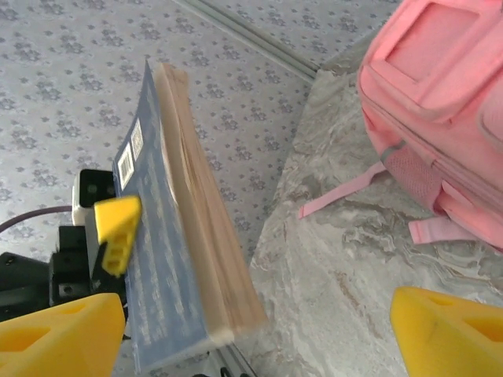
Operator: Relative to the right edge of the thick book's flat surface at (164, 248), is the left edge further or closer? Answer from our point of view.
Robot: further
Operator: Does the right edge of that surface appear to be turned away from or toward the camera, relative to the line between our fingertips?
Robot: toward
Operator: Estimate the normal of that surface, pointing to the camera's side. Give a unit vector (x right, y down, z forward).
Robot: x=-0.79, y=-0.05, z=-0.61
